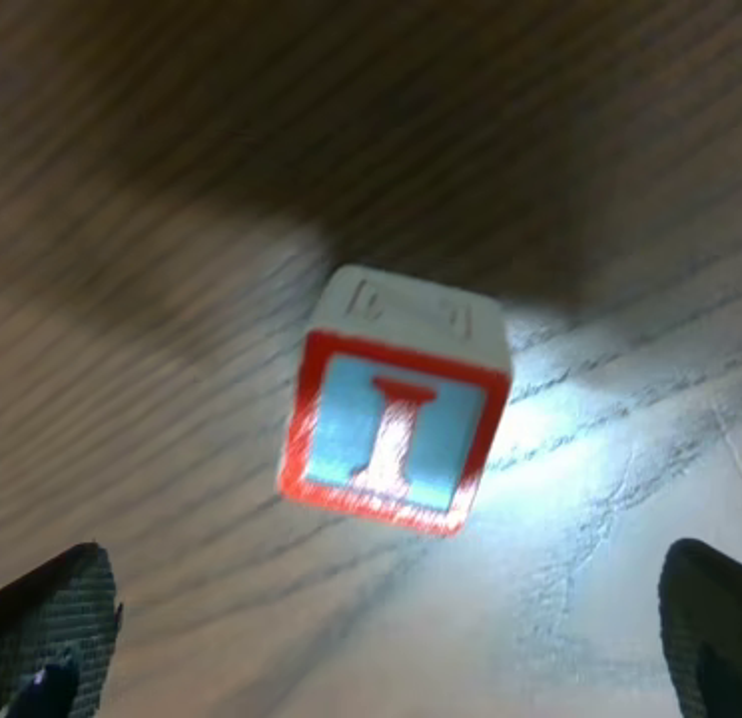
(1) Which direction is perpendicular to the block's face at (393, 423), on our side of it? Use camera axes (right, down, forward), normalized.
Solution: x=-0.13, y=0.40, z=-0.91
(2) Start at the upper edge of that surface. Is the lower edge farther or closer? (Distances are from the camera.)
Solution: Farther.
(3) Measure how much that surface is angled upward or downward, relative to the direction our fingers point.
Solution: 1° upward.
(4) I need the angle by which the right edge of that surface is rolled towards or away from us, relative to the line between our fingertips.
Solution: 6° towards us.
